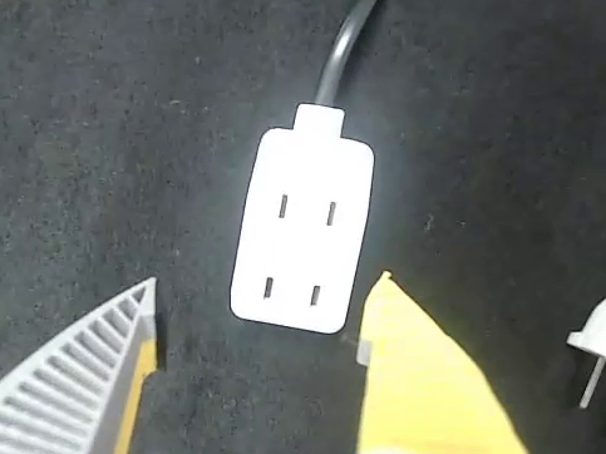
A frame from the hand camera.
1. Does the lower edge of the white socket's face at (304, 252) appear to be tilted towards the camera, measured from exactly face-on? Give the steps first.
Normal (right, down, forward): [0.12, 0.17, -0.98]
Result: no
